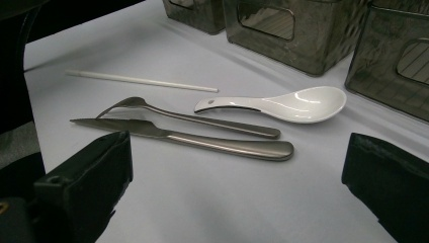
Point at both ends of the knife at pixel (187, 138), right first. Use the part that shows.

(292, 157) and (71, 116)

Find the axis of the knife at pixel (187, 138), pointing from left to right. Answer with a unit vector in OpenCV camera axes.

(0.92, 0.14, -0.36)

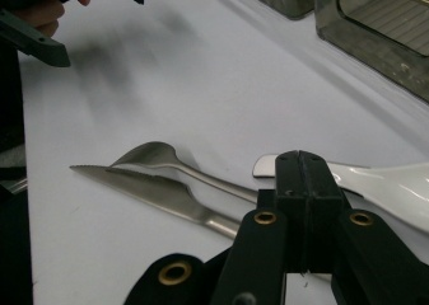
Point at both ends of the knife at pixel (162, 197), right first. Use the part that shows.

(238, 228) and (74, 160)

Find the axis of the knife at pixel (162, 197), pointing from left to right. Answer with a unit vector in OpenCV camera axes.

(0.79, 0.24, -0.56)

